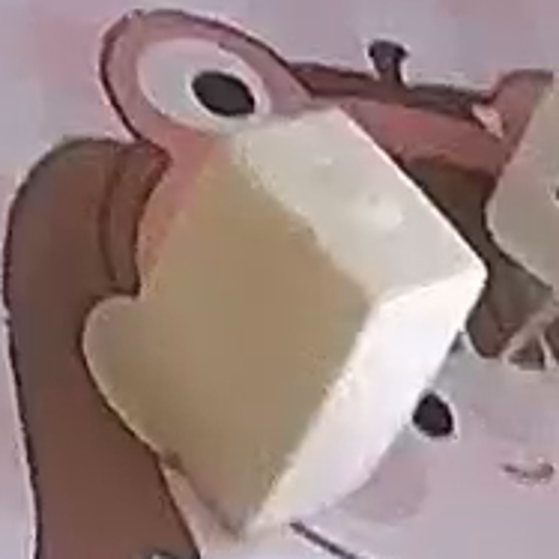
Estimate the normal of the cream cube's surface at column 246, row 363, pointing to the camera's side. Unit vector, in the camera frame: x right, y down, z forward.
[-0.64, 0.23, -0.73]

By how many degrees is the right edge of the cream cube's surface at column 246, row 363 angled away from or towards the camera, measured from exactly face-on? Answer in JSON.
{"direction": "towards", "degrees": 43}

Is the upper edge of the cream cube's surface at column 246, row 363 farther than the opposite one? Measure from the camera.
No.

